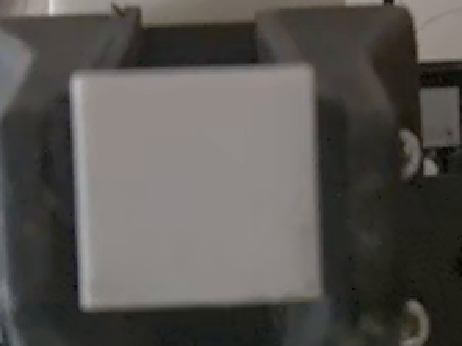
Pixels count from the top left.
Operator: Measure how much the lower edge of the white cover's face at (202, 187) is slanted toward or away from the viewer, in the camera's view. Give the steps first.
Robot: Normal (right, down, forward): (0.02, -0.09, -1.00)
Result: toward the viewer by 4°
